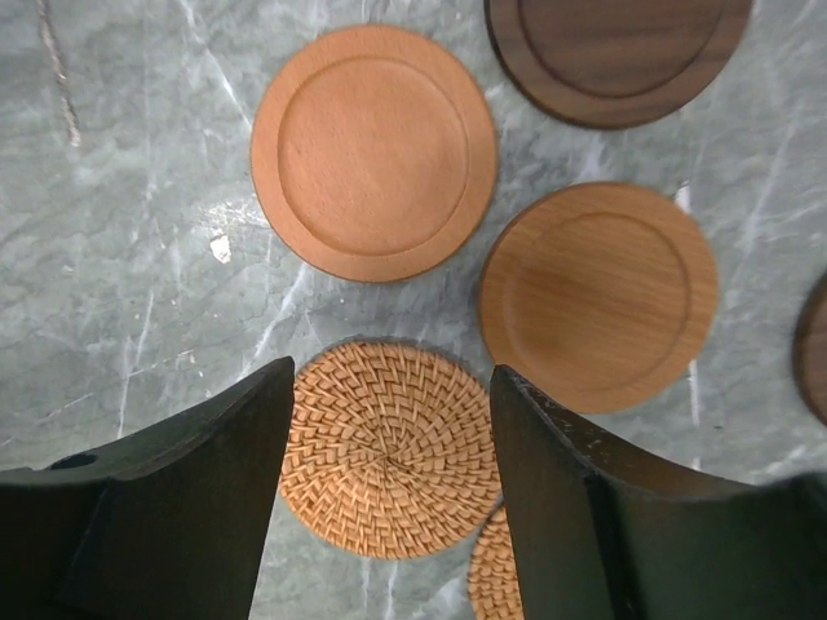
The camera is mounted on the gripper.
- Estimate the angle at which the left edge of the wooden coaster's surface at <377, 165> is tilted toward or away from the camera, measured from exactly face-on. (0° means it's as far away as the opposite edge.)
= away from the camera by 6 degrees
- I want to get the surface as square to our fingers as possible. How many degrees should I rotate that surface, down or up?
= turn it down by 37 degrees
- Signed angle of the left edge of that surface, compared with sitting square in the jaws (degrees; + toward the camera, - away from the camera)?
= -2
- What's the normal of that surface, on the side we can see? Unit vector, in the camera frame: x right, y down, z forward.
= [-0.04, 0.22, -0.98]
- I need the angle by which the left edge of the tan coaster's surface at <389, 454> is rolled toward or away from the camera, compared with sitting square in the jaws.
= away from the camera by 1 degree
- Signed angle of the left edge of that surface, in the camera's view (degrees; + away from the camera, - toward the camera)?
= 5
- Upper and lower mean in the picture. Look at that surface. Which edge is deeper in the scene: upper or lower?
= the lower edge
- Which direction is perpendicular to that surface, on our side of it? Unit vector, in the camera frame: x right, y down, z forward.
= [-0.03, 0.22, -0.98]
